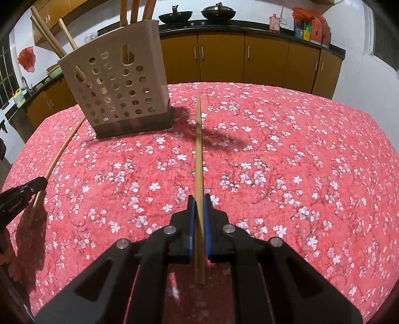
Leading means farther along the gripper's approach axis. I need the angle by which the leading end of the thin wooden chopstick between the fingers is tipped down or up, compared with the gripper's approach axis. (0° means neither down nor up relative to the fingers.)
Up by 35°
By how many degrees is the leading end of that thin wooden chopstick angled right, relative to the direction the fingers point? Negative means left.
-1
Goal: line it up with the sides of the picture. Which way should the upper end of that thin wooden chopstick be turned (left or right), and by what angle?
Turn it right by 1°
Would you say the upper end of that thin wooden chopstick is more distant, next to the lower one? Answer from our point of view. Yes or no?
Yes
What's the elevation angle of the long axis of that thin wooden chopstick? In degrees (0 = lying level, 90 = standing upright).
1°
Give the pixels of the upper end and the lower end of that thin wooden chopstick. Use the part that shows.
(198, 95) and (200, 284)
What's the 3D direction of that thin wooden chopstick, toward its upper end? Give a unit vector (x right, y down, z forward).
[-0.01, -0.76, 0.65]
